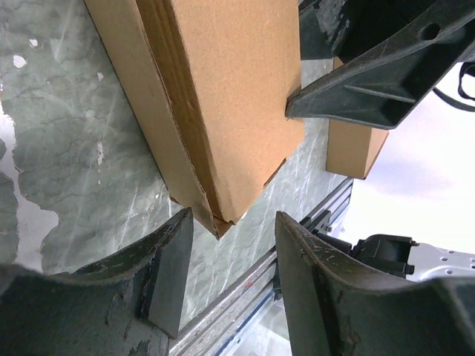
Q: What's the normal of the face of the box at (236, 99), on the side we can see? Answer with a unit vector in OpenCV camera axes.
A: (0.81, 0.26, -0.53)
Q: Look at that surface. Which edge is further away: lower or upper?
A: The lower edge.
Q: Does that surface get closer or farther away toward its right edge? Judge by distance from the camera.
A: Farther away.
